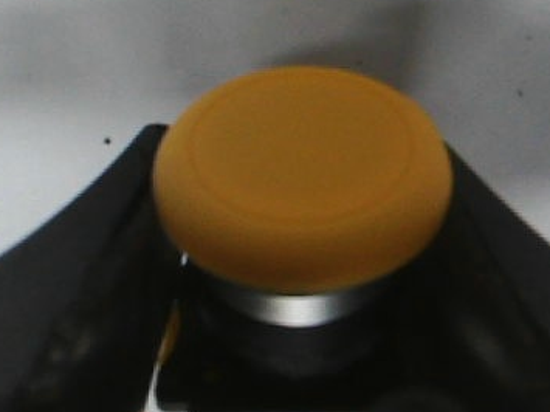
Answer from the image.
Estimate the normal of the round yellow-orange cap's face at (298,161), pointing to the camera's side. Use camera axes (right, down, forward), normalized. x=0.01, y=-0.66, z=-0.75
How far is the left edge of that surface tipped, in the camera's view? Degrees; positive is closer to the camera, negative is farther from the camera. 2
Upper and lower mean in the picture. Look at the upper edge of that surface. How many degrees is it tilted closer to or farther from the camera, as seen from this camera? Farther from the camera by 44°
